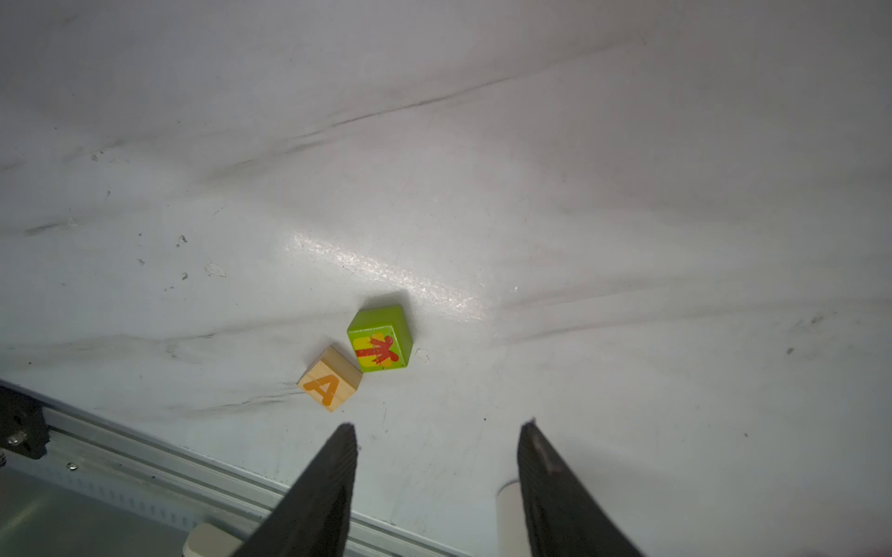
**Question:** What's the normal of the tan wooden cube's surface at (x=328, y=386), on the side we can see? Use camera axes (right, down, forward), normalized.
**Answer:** x=-0.09, y=0.42, z=-0.90

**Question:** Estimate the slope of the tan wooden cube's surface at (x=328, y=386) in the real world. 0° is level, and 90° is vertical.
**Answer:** 1°.

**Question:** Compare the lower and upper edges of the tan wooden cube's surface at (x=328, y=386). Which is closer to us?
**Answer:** Upper.

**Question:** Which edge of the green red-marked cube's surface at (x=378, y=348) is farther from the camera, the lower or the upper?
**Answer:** Lower.

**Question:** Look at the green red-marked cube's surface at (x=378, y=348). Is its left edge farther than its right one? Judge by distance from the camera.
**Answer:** Yes.

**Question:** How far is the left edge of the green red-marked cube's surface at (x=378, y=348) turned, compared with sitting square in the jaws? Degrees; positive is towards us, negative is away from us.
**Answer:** -8

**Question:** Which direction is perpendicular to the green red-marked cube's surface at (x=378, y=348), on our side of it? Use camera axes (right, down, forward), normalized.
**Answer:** x=-0.09, y=0.42, z=-0.90

